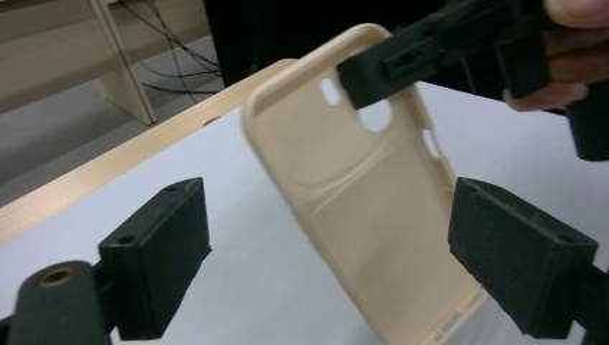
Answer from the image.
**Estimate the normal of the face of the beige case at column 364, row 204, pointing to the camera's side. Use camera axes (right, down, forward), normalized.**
x=0.37, y=0.11, z=-0.92

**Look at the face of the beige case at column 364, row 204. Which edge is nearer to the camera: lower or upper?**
The upper edge.

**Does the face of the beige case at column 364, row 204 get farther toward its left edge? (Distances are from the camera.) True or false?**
False.

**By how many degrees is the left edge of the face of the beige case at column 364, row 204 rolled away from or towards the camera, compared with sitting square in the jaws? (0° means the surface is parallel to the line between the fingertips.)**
Towards the camera by 22°.

